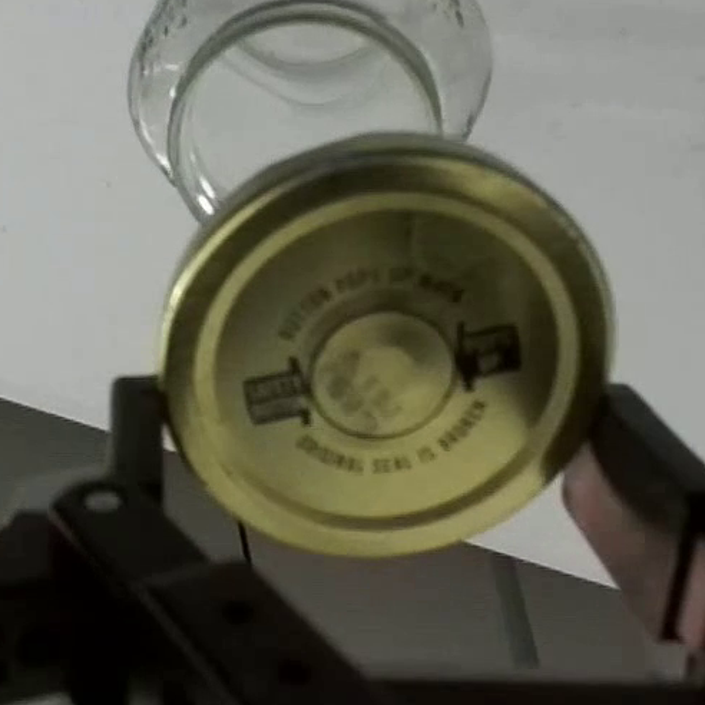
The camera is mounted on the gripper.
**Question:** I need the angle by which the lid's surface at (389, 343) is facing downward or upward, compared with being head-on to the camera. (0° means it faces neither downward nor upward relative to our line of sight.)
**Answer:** Down by 24°

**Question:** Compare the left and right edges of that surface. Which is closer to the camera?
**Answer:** Left

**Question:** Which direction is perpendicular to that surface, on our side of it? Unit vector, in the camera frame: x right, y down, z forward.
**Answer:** (0.14, 0.41, -0.90)

